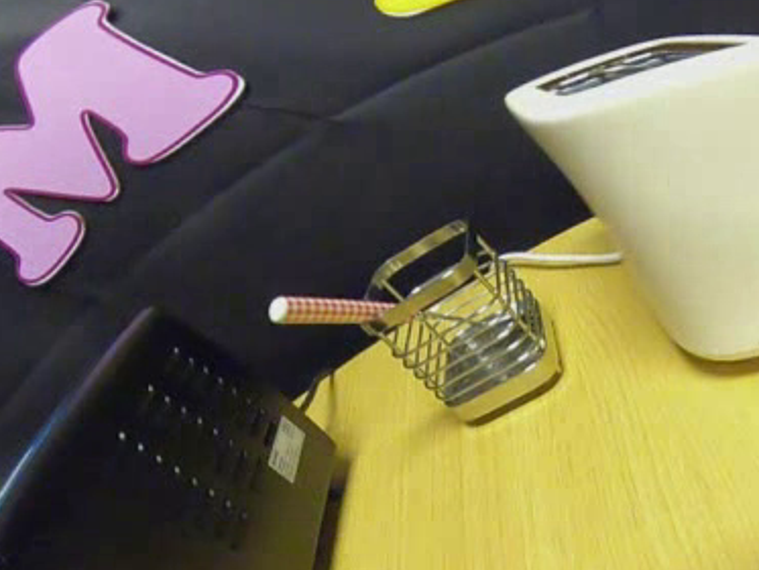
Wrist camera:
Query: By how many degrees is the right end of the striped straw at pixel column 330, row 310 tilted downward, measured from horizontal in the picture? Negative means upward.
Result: 0
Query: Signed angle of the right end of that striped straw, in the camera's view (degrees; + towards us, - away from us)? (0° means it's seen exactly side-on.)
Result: -37
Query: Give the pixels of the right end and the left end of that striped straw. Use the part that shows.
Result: column 390, row 311 and column 269, row 311
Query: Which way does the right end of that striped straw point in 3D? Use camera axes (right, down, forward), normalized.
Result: x=0.76, y=0.07, z=0.65
